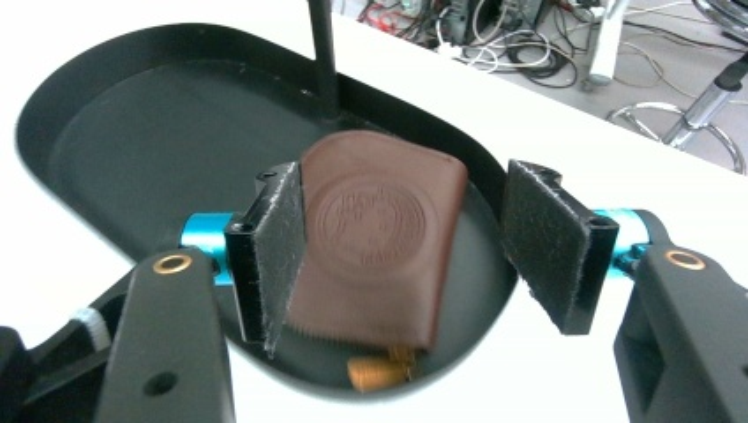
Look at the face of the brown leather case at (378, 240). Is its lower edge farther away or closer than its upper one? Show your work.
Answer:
Normal (right, down, forward): x=0.02, y=-0.53, z=-0.85
Result: Closer.
